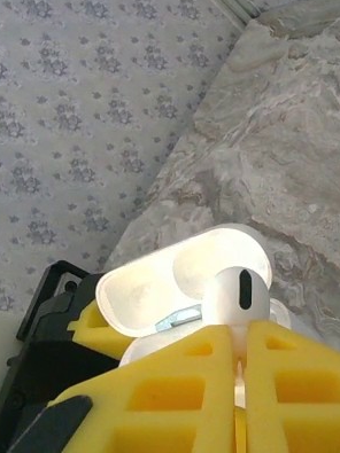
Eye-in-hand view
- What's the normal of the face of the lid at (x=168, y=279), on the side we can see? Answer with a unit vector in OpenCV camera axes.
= x=-0.39, y=0.35, z=-0.85
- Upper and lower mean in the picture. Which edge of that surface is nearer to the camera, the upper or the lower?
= The upper edge.
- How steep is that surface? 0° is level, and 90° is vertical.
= 57 degrees.
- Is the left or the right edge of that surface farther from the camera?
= The left edge.
